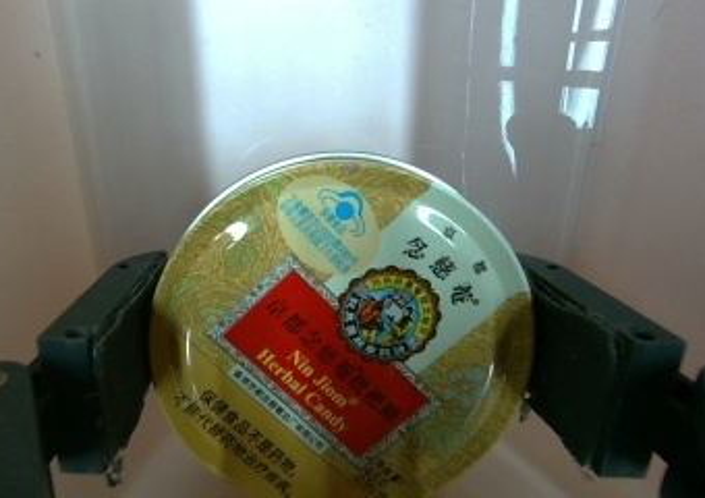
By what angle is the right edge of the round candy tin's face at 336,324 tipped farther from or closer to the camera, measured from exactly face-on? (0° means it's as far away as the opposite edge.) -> 6 degrees farther.
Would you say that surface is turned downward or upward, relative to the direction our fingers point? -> Up.
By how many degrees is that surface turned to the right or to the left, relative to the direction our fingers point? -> 1 degree left.
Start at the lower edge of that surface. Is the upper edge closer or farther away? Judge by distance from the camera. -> Closer.
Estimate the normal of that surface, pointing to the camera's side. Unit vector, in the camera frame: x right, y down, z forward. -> [0.13, 0.17, -0.98]
